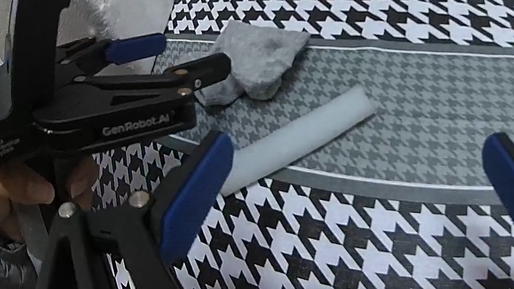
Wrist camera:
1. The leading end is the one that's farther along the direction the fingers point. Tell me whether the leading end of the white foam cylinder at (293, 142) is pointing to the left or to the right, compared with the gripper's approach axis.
right
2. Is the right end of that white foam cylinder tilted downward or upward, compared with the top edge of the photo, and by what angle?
up by 30 degrees
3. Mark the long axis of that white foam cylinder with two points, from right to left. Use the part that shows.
(369, 96) and (216, 185)
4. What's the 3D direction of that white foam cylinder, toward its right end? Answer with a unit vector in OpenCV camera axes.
[0.86, -0.50, -0.11]
